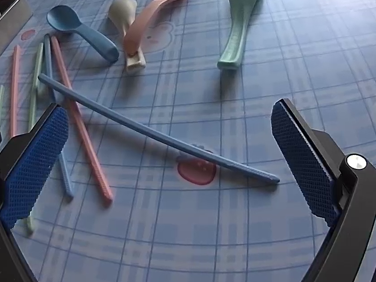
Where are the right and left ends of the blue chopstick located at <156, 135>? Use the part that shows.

<279, 180> and <39, 76>

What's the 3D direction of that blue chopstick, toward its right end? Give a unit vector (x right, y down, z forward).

x=0.86, y=0.35, z=-0.36

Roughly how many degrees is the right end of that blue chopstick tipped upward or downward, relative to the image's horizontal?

24° downward

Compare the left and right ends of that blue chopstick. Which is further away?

The left end

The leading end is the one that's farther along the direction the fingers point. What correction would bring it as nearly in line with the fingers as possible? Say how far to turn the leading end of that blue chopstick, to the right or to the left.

Turn it 56° to the right

